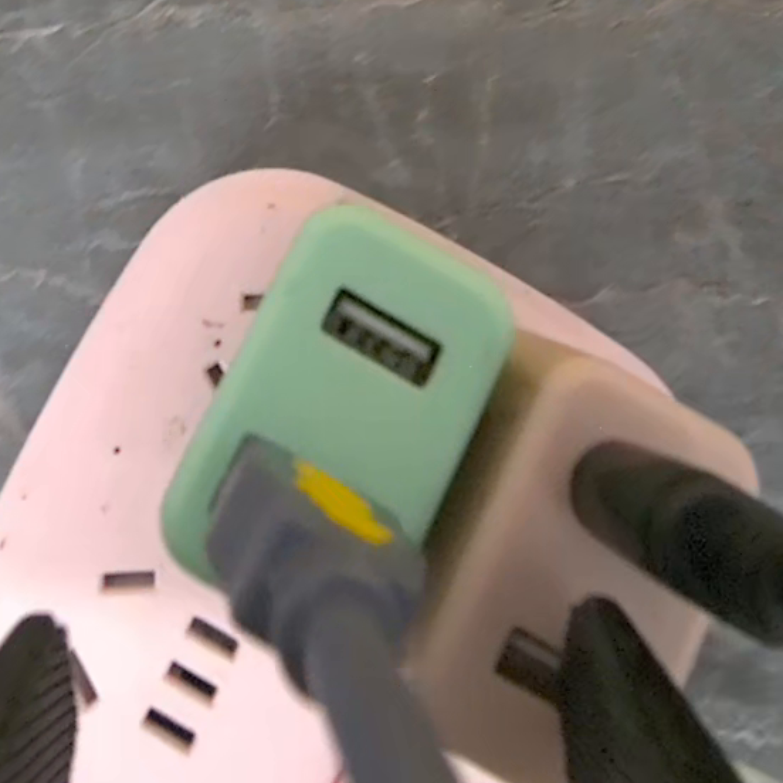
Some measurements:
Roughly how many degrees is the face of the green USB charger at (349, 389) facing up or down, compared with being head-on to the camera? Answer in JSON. {"direction": "up", "degrees": 3}
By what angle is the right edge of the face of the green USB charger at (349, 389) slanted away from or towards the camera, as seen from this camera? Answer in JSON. {"direction": "away", "degrees": 4}
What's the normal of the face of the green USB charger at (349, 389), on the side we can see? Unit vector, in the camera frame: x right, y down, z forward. [0.11, -0.05, -0.99]
